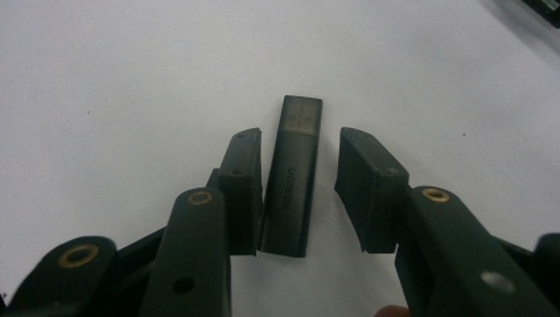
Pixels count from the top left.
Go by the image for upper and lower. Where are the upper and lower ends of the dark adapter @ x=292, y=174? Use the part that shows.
x=303, y=97 and x=280, y=254

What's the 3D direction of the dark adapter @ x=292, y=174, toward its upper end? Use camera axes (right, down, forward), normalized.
[0.16, -0.97, 0.21]

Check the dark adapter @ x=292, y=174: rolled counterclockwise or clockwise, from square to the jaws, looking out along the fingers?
CW

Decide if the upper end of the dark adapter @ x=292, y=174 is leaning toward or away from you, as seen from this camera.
away

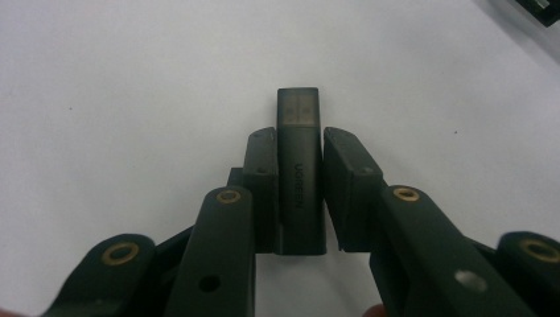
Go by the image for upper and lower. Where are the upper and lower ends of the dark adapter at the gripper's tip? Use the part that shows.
x=298, y=88 and x=303, y=254

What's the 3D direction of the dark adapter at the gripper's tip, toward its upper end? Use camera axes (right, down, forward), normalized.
[-0.02, -0.97, 0.25]

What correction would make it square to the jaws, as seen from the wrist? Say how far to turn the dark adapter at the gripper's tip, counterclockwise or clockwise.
turn it 1° CW

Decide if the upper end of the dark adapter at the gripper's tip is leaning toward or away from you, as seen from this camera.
away

